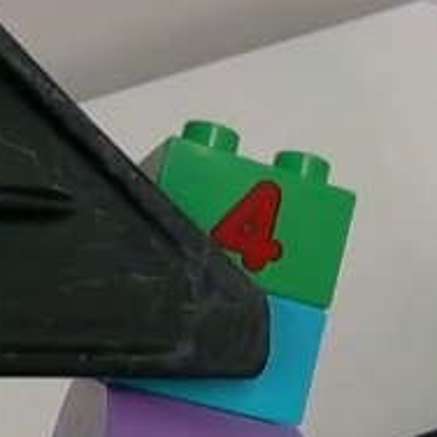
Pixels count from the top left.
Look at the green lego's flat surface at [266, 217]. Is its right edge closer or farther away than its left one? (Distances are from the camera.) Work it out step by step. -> Normal (right, down, forward): x=0.26, y=-0.17, z=-0.95
Result: Farther away.
